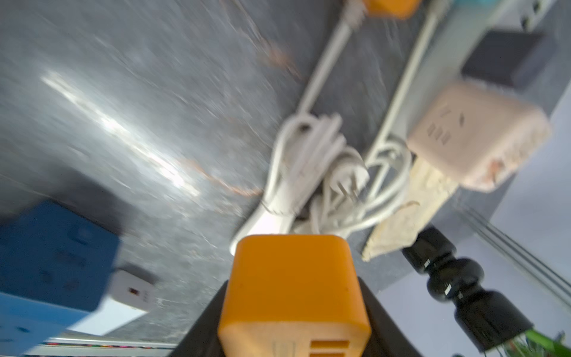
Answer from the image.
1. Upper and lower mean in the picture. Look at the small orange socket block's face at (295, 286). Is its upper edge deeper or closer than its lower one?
deeper
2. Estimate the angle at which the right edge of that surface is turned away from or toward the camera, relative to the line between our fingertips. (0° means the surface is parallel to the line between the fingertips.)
away from the camera by 1 deg
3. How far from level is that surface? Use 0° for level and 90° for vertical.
88 deg
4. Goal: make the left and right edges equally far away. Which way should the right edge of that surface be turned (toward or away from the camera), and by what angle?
turn it toward the camera by 3 deg
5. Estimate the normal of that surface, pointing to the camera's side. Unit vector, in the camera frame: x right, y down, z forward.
[0.02, -0.75, -0.66]
